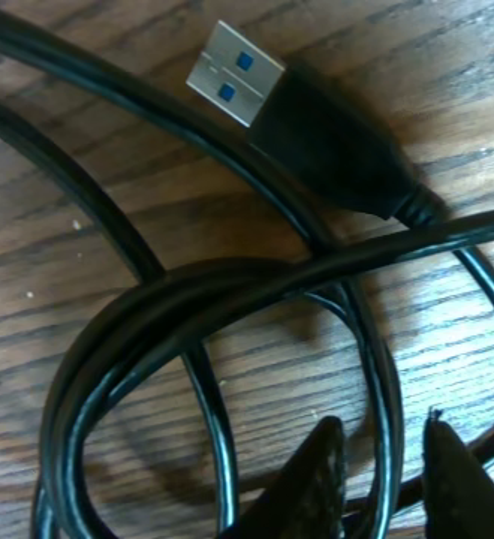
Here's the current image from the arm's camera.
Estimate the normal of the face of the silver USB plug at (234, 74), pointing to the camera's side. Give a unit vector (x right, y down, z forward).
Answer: (-0.20, 0.41, -0.89)
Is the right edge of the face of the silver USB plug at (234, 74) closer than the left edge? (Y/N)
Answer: Y
